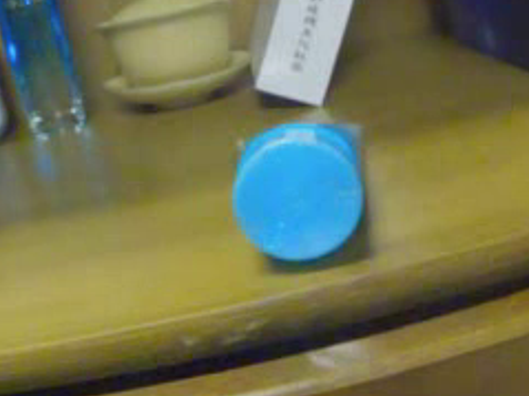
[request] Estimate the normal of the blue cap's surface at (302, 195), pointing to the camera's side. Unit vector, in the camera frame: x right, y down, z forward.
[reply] x=-0.03, y=0.27, z=-0.96
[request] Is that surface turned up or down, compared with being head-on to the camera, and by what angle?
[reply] down by 16 degrees
